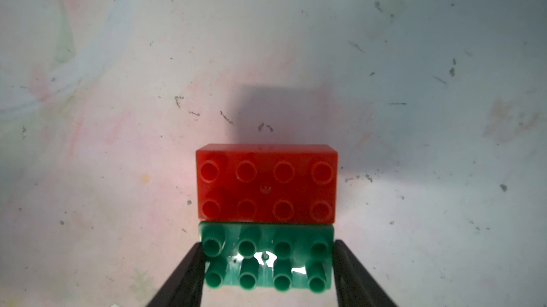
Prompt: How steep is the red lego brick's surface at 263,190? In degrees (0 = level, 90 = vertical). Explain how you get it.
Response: Normal (right, down, forward): [0.01, 0.17, -0.98]
Up: [-0.01, 0.26, -0.97]
Result: 5°

